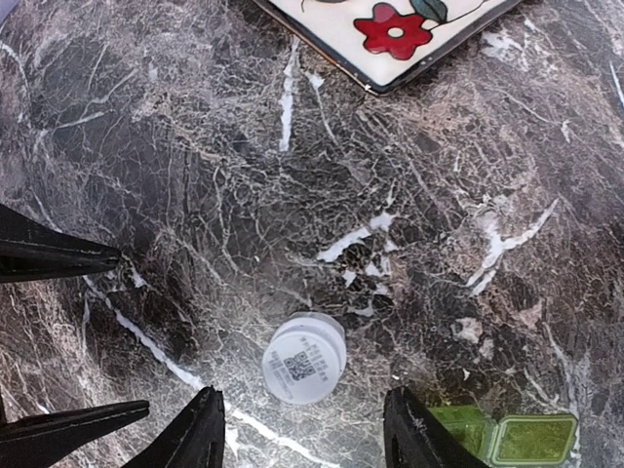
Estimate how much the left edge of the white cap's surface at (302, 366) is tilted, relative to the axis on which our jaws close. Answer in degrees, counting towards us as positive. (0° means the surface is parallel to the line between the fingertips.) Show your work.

Normal (right, down, forward): [-0.08, -0.13, -0.99]
Line between the fingertips: [1.00, -0.01, 0.02]
Result: -6

